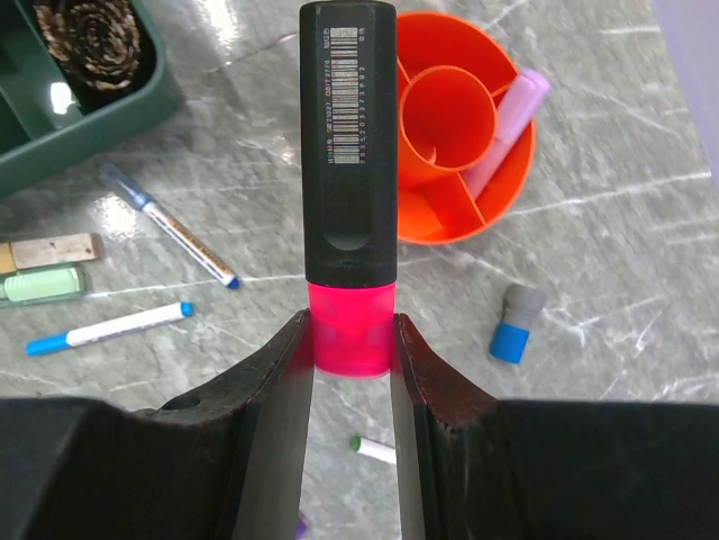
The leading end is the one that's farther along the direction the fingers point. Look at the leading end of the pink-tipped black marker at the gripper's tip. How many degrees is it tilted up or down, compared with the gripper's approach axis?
up by 57 degrees

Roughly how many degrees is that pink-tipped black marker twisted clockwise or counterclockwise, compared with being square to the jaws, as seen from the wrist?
clockwise by 1 degree

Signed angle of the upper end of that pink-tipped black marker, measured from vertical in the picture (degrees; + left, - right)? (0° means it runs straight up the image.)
0

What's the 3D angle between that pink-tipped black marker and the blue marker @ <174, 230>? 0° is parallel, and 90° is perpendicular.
47 degrees

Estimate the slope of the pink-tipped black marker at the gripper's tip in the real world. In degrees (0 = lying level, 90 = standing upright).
13 degrees

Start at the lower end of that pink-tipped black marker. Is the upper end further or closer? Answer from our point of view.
closer

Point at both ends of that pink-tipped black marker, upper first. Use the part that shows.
<349, 0> and <351, 377>

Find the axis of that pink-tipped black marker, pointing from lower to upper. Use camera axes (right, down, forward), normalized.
(0.00, -0.95, -0.30)

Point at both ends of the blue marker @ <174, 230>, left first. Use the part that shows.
<101, 166> and <239, 286>

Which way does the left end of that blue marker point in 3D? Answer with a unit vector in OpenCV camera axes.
(-0.73, -0.67, -0.13)

